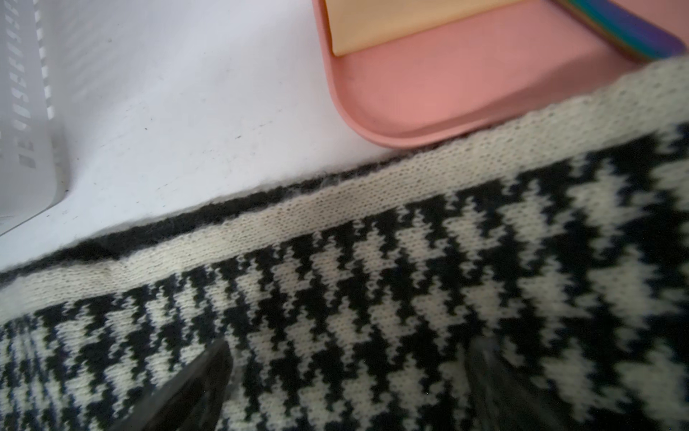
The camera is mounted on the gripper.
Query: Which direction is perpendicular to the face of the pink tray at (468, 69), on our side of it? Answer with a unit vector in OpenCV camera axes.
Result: x=-0.22, y=-0.05, z=-0.98
